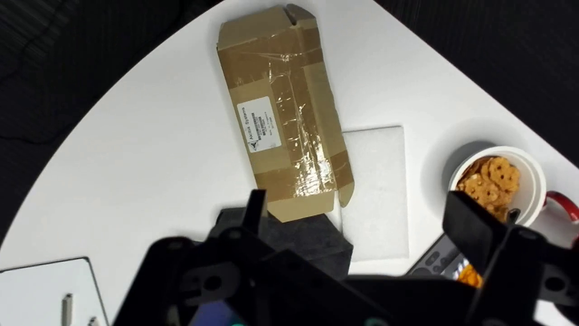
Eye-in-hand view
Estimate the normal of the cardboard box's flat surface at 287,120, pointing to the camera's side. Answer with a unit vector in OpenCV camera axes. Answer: (-0.14, 0.23, -0.96)
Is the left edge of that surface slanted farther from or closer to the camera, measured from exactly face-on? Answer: Farther
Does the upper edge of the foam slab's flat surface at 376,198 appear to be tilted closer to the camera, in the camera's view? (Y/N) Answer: Y
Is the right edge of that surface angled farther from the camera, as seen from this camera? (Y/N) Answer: Y
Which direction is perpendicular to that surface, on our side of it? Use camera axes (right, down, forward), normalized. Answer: (0.08, 0.17, -0.98)
